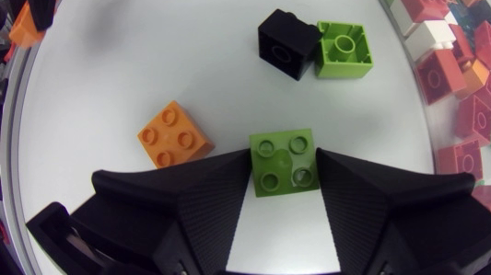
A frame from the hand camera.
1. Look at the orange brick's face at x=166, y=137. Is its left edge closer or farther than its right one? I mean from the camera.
farther
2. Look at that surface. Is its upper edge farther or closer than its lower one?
farther
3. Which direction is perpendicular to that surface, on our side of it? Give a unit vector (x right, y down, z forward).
[-0.11, -0.18, -0.98]
